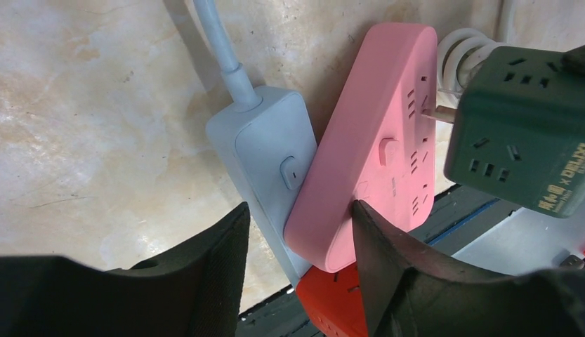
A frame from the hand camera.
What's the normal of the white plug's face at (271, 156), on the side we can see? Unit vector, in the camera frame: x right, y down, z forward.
(0.65, 0.34, -0.68)
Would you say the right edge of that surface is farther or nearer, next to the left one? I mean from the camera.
farther
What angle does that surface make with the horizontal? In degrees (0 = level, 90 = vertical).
17 degrees
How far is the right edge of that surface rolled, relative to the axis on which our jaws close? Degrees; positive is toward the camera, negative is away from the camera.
-43
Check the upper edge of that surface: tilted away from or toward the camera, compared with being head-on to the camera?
toward
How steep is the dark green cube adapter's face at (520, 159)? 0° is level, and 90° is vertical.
66 degrees
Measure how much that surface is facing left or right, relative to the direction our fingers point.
left by 38 degrees
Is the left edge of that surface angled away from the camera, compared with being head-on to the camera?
yes
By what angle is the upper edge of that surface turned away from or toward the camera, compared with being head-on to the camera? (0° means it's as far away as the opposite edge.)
toward by 35 degrees
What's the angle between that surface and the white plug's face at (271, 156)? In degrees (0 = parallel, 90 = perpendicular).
83 degrees
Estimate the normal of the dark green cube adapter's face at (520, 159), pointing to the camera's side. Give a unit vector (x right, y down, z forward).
(-0.64, 0.59, -0.50)
